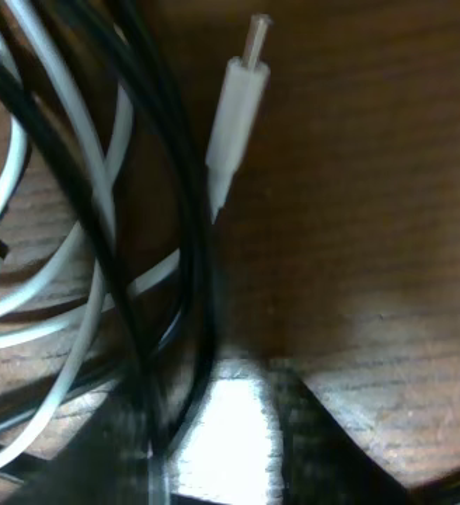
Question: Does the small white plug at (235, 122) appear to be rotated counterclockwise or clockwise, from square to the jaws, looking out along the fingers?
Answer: clockwise

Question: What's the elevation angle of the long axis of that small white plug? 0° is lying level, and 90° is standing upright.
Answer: 1 degree

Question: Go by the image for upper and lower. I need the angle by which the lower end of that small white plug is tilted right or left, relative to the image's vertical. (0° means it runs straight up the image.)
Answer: 15 degrees left

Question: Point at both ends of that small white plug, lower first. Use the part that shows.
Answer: (209, 218) and (263, 14)

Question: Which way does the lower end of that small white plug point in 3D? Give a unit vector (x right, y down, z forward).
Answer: [-0.26, 0.93, 0.26]

